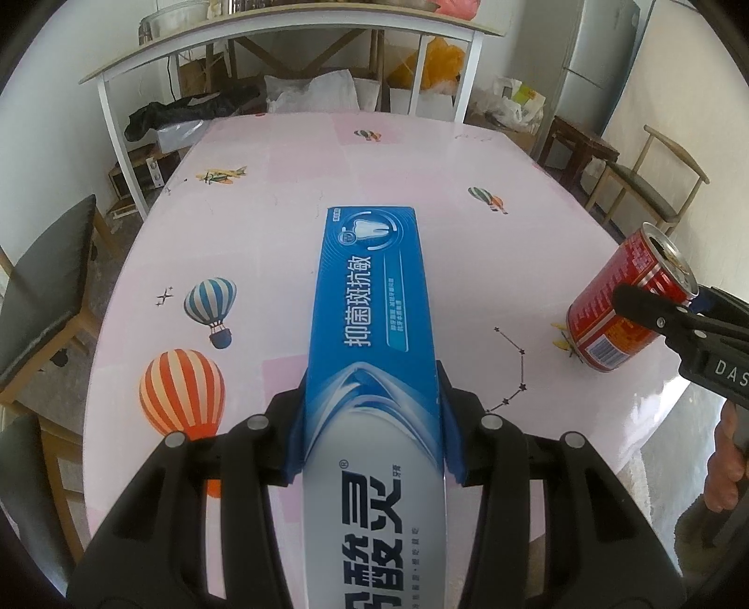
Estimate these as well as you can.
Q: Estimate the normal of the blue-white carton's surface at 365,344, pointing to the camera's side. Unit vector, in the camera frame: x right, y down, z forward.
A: x=0.03, y=-0.53, z=-0.85
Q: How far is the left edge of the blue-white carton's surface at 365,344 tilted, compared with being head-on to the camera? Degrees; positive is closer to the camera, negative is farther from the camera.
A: 0
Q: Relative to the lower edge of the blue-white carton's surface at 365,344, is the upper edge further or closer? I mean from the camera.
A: further
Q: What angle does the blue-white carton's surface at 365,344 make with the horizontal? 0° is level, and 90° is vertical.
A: 6°
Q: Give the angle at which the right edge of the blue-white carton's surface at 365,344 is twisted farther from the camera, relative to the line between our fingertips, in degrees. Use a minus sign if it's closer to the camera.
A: 1
